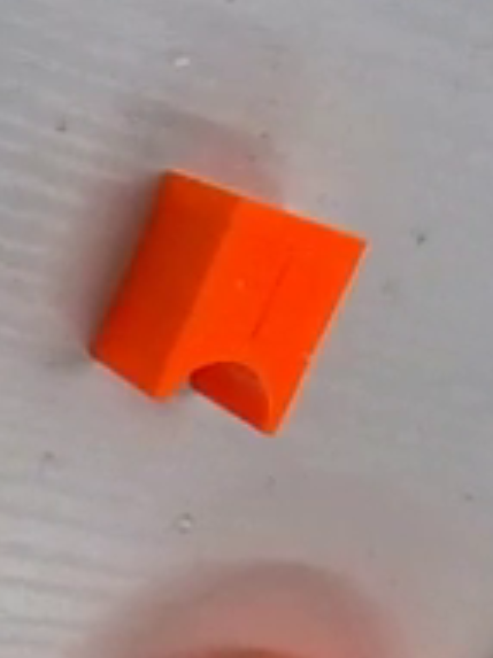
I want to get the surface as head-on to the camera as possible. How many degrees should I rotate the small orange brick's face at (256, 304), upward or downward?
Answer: turn it 14 degrees up
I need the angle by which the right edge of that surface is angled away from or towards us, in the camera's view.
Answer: 26 degrees away
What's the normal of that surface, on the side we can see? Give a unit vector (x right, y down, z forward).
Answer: x=0.42, y=0.24, z=-0.88
